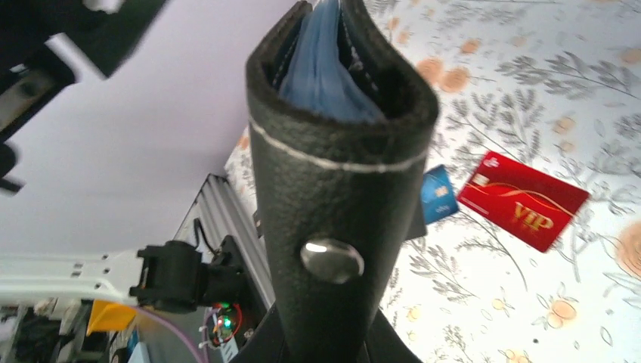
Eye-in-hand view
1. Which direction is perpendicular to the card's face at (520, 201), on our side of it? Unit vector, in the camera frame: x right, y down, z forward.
x=-0.72, y=-0.30, z=-0.63
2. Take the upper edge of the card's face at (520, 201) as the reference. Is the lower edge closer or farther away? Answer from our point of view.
closer
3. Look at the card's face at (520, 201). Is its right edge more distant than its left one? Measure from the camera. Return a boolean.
false
